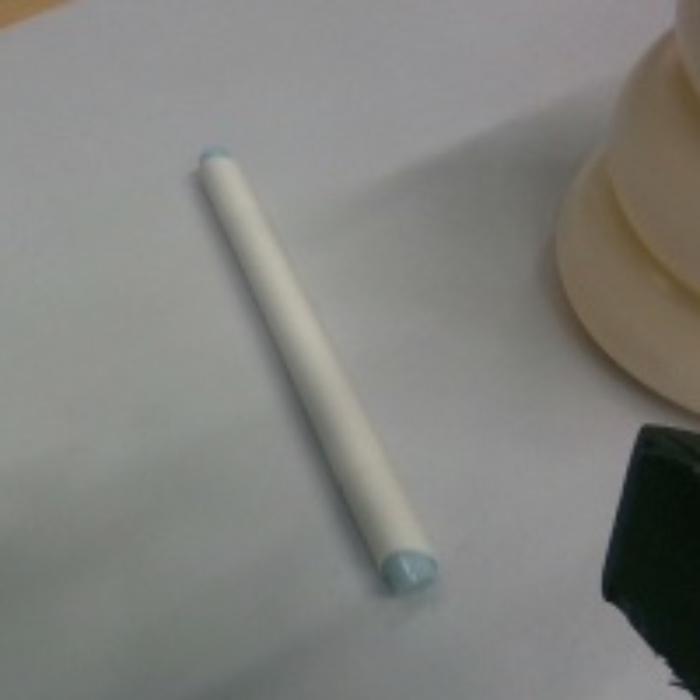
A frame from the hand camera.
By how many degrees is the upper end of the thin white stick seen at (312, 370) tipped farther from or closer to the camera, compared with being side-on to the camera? Farther by 32 deg.
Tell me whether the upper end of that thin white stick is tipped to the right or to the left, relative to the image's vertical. Left.
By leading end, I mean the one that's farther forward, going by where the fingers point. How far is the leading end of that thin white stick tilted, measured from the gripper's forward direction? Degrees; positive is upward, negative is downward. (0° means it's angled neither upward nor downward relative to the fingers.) 40
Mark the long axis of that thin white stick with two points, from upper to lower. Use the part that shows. (207, 154) and (419, 590)
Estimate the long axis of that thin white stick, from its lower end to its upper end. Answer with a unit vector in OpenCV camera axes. x=-0.40, y=-0.77, z=0.49
